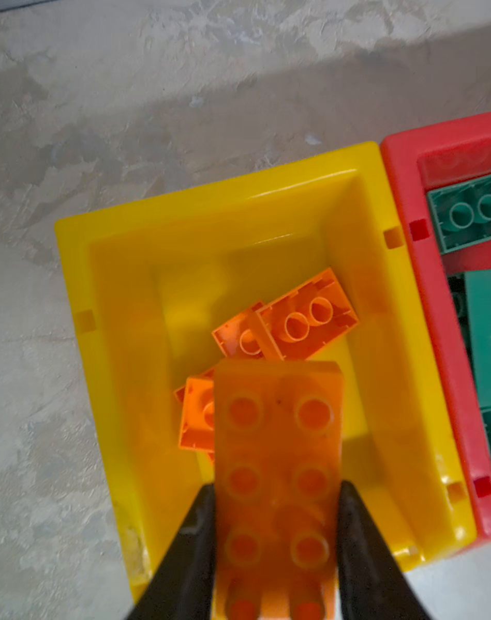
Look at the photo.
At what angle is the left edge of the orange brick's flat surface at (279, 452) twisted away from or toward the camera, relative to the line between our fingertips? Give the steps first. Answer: Normal (right, down, forward): [-0.08, 0.07, -0.99]
Line between the fingertips: [1.00, 0.00, -0.07]
Result: 1° away
